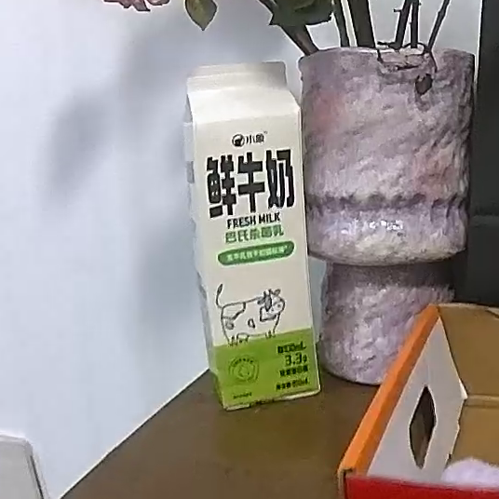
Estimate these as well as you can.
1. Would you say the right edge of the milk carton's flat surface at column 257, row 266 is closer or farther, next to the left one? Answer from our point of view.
Farther
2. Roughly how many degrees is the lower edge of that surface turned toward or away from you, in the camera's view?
11° away
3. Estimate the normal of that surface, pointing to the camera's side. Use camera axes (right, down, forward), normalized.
[0.17, 0.16, -0.97]
